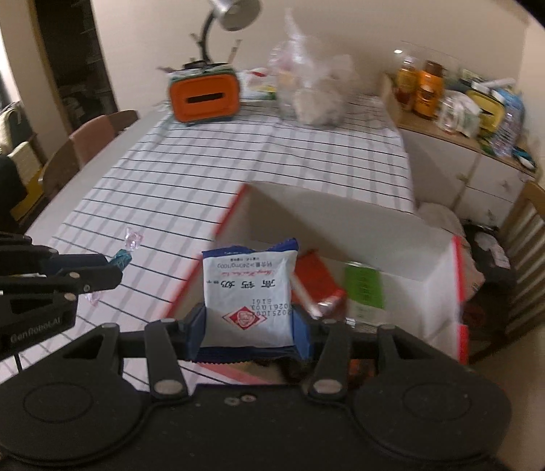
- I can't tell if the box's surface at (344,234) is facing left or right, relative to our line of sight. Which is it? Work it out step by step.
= Normal (right, down, forward): x=-0.31, y=0.66, z=-0.68
Result: left
